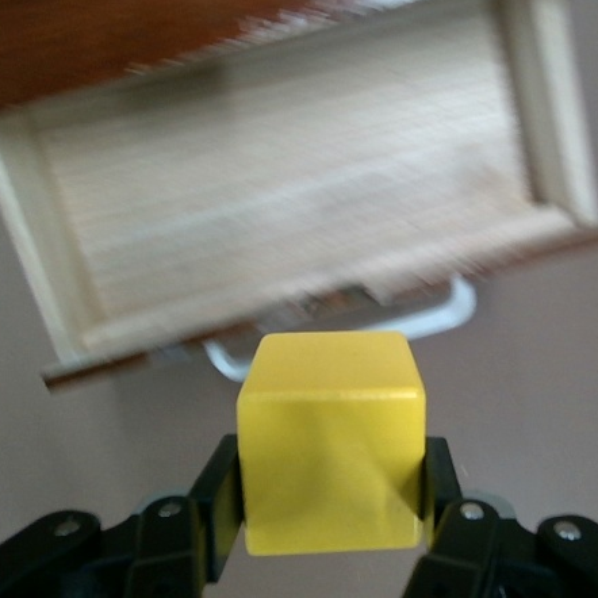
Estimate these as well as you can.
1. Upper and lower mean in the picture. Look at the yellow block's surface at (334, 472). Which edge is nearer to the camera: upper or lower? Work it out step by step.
Normal (right, down, forward): [-0.09, 0.21, -0.97]
Result: upper
